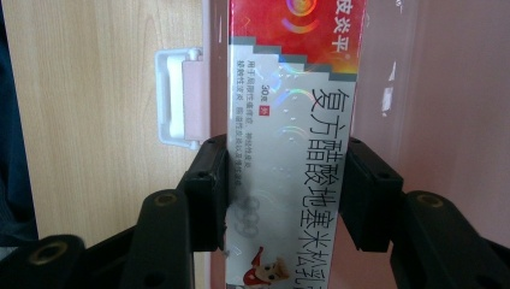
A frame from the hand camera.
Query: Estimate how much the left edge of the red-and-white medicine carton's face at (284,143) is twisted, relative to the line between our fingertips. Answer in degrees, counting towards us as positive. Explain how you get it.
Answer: Normal (right, down, forward): [-0.09, 0.26, -0.96]
Line between the fingertips: [1.00, 0.01, 0.01]
Result: -5
